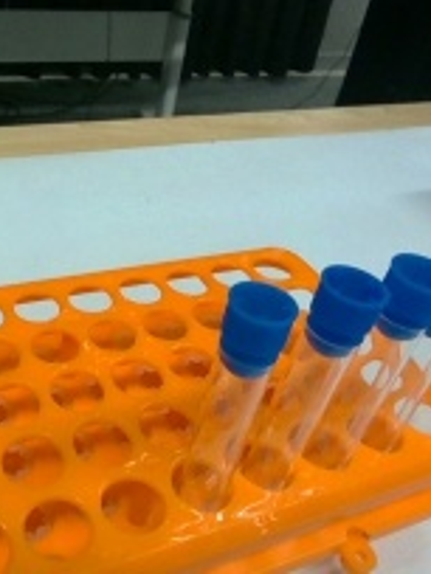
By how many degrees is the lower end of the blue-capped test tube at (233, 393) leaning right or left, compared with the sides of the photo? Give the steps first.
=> Ends: lower (196, 508); upper (268, 285)
Result: 18 deg left
